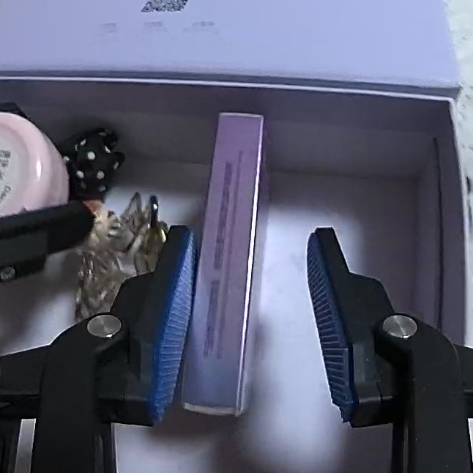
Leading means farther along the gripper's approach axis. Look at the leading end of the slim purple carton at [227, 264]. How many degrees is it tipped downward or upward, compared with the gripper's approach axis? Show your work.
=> Ends: upper [242, 113]; lower [212, 414]
Axis, lower to upper (right, down, forward): (0.09, -0.95, 0.30)
Fingers: (0.03, -0.49, 0.87)
Result: 43° upward
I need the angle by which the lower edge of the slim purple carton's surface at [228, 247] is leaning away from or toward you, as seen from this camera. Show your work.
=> Normal (right, down, forward): (-0.07, -0.31, -0.95)
Result: 17° toward me
